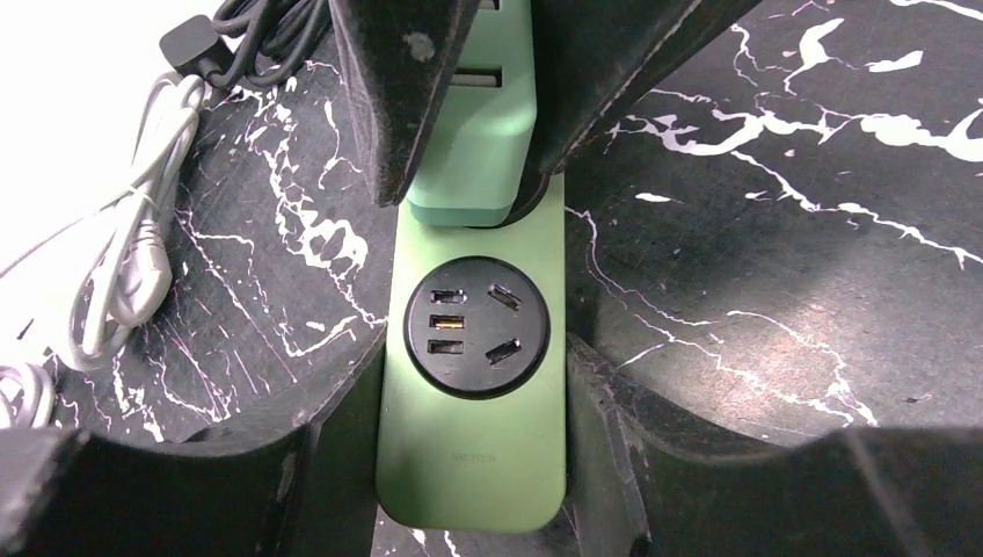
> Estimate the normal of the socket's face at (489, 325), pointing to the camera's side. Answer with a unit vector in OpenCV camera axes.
[0.00, -0.26, -0.97]
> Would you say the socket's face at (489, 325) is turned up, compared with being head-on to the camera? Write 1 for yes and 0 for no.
1
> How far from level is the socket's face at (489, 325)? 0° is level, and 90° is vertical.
28 degrees
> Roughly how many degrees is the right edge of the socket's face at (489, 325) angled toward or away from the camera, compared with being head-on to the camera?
0 degrees
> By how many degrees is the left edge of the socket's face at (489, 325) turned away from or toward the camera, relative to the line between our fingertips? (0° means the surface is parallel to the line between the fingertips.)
away by 1 degree
